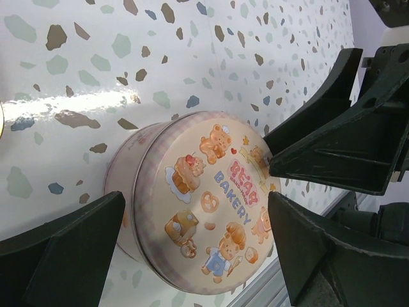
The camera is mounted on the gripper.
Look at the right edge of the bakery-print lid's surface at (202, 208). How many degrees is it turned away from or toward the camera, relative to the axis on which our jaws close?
37 degrees away from the camera

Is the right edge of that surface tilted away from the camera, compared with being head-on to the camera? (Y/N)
Y

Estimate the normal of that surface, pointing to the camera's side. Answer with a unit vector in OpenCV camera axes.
(0.60, -0.08, -0.79)

